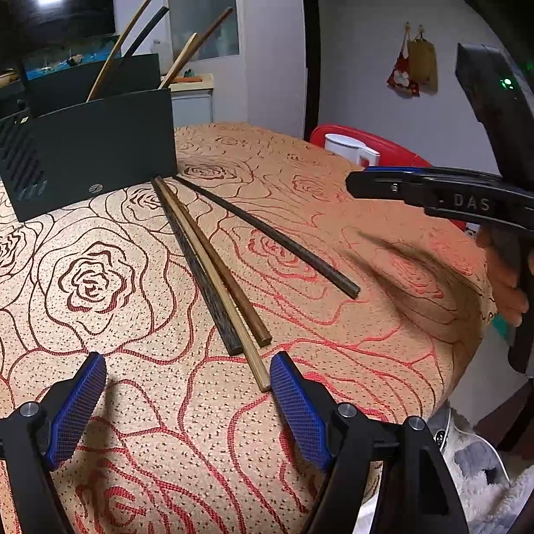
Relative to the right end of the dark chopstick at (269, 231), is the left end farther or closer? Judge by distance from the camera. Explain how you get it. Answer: Ends: left (174, 176); right (358, 294)
Axis, right to left (right, down, forward): x=-0.70, y=-0.53, z=0.48
Result: Farther
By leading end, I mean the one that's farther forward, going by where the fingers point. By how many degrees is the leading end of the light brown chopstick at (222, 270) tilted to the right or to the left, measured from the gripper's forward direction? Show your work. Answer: Ends: upper (175, 196); lower (267, 345)
Axis, lower to upper (right, down, forward): x=-0.48, y=-0.60, z=0.64
Fingers: x=-0.30, y=-0.19, z=0.93
Result: 18° left
